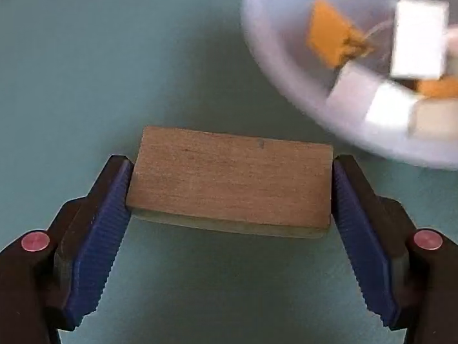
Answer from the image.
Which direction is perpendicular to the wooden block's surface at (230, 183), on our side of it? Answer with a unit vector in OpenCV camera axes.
[-0.04, -0.33, -0.94]
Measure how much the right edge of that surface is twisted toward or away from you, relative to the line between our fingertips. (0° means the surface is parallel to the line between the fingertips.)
Toward me by 2 deg
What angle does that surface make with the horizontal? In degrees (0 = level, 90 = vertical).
10 deg
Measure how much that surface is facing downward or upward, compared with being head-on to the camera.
Upward by 17 deg
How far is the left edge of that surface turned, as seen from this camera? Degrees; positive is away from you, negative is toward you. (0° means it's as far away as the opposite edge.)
2
